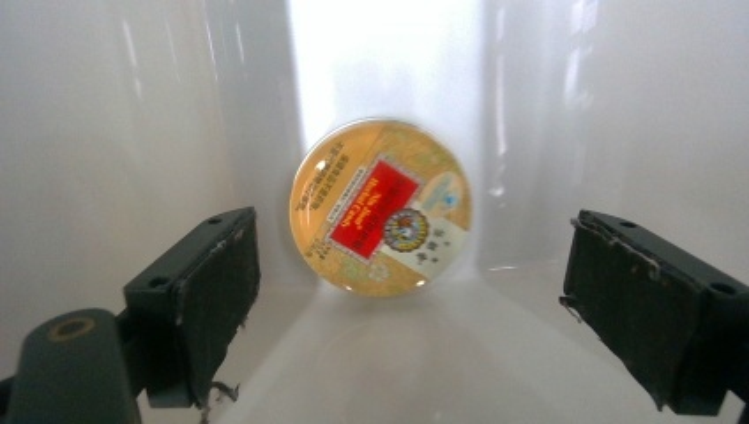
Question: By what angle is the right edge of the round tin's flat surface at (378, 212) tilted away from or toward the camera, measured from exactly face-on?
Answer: away by 2 deg

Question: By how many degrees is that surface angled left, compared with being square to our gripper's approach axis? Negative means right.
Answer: -1

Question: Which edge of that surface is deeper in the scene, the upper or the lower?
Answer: lower

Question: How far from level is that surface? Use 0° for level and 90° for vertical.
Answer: 2 deg

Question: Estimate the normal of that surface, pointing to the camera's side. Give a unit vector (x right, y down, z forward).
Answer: x=0.03, y=0.30, z=-0.95

